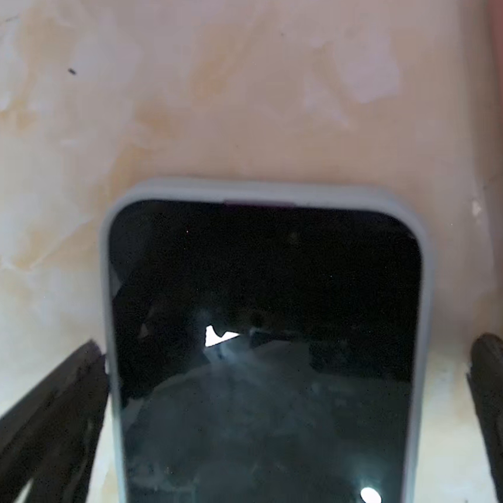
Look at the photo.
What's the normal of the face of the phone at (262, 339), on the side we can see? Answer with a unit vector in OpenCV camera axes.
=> (-0.16, 0.47, -0.87)
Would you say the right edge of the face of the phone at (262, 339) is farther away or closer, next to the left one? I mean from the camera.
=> closer
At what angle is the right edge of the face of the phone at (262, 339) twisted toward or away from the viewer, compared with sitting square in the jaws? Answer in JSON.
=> {"direction": "toward", "degrees": 5}
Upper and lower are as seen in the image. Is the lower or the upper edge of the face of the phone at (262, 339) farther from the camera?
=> lower
